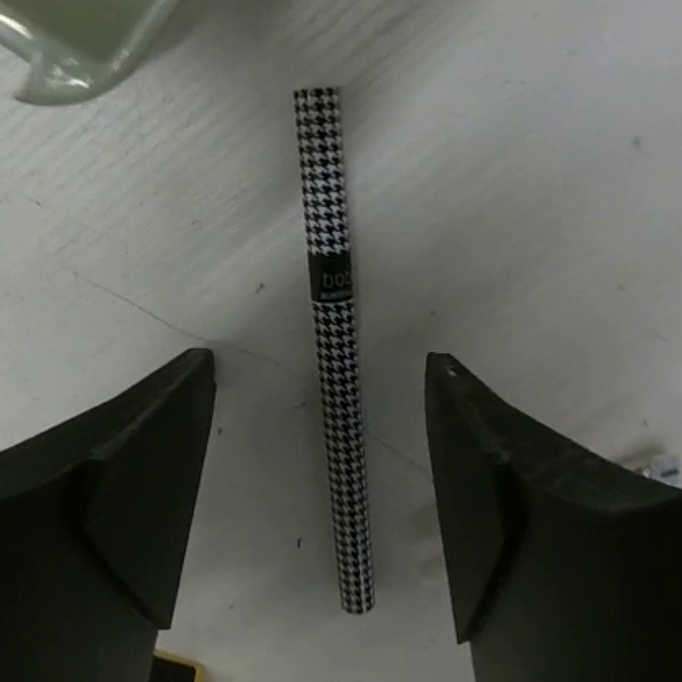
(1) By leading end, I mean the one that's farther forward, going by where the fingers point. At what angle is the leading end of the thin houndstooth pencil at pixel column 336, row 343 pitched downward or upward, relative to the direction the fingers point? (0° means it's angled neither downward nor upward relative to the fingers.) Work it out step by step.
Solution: Ends: upper column 315, row 87; lower column 359, row 613
Axis, lower to upper (right, down, forward): [-0.08, -0.94, -0.32]
Fingers: [0.01, -0.82, 0.58]
Result: 54° upward.
